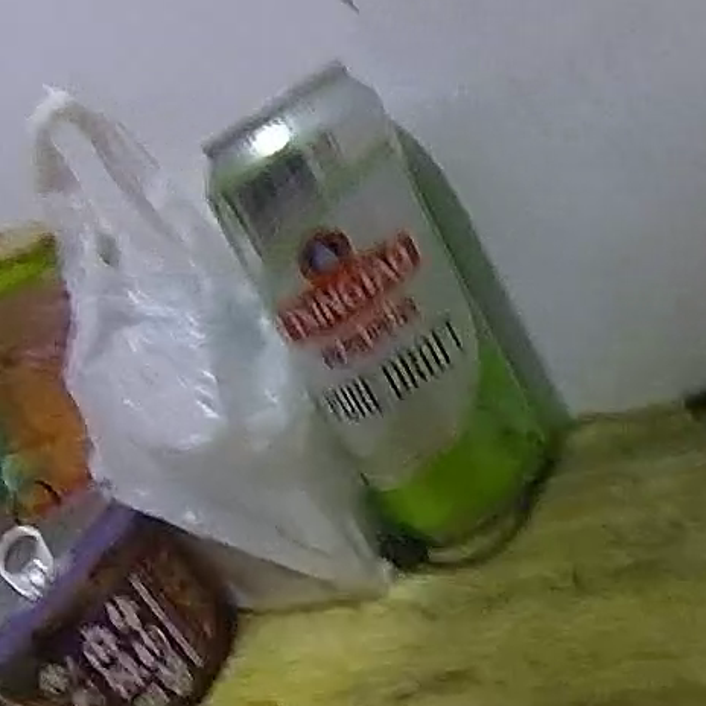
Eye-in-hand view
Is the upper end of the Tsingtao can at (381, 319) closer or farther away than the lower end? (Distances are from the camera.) Closer.
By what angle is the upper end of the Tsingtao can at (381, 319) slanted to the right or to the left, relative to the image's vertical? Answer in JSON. {"direction": "left", "degrees": 26}
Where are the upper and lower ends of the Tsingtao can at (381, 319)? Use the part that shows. (281, 93) and (497, 540)
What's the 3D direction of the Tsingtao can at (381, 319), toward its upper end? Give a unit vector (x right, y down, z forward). x=-0.49, y=-0.85, z=-0.21
